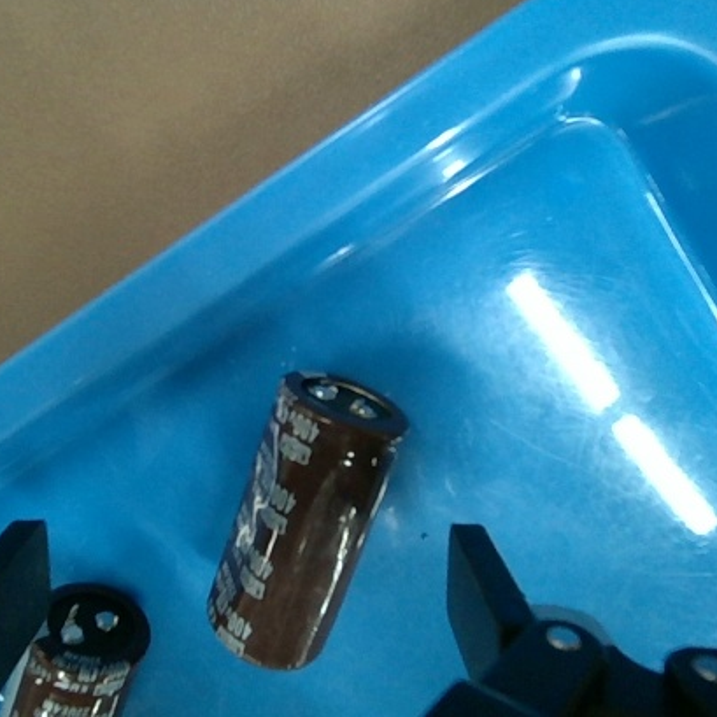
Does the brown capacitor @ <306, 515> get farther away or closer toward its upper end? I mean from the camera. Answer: closer
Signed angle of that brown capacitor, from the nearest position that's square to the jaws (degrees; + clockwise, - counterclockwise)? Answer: 20
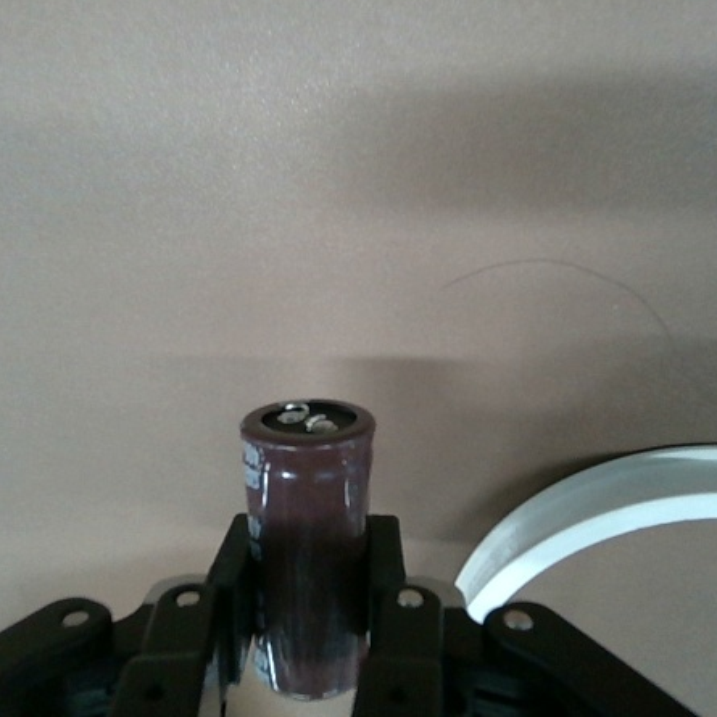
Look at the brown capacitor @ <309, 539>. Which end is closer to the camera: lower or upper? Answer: the upper end
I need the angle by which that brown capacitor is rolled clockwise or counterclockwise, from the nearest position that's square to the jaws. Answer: 0°
